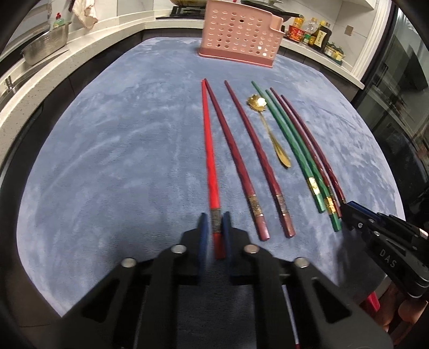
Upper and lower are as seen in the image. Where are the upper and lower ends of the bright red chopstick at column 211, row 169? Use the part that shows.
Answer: column 203, row 79 and column 219, row 259
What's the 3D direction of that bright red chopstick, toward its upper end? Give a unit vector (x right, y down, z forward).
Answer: [-0.09, -0.86, 0.50]
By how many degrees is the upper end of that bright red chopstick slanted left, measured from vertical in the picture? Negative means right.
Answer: 5
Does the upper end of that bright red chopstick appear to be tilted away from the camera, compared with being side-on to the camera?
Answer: Yes.
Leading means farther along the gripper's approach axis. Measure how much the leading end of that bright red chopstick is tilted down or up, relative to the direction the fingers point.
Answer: 45° up.
